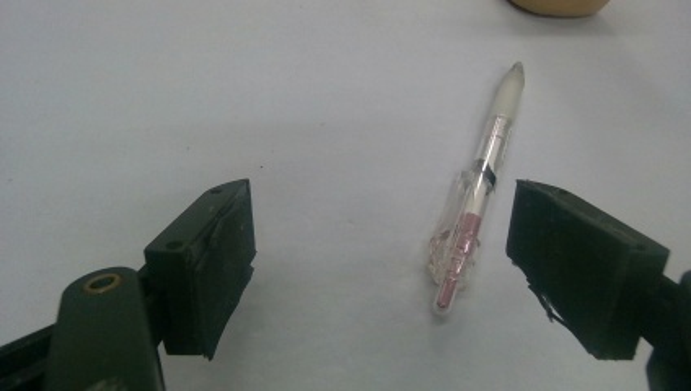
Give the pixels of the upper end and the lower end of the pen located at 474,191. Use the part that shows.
521,63 and 430,309
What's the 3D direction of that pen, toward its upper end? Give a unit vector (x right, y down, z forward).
(0.46, -0.71, 0.53)
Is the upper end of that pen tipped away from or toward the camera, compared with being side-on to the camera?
Away
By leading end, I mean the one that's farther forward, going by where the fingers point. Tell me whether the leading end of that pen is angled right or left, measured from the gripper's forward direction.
Right
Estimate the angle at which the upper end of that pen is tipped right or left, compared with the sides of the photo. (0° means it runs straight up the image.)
Right by 20 degrees
